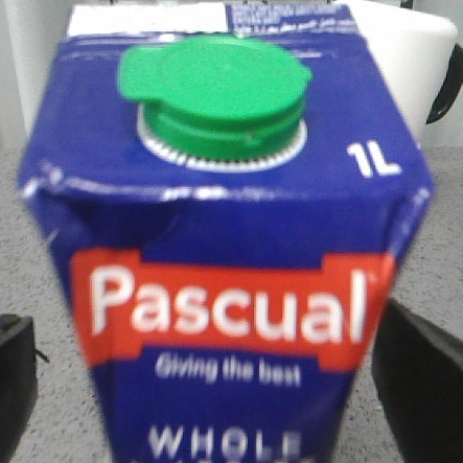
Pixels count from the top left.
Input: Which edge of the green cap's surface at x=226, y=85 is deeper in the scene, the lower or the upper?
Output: upper
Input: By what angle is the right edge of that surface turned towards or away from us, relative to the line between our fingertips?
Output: 3° towards
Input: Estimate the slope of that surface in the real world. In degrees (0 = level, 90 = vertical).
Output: 13°
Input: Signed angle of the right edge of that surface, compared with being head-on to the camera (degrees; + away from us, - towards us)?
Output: 2
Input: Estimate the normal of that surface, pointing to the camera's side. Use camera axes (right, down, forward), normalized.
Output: x=0.03, y=-0.71, z=-0.70
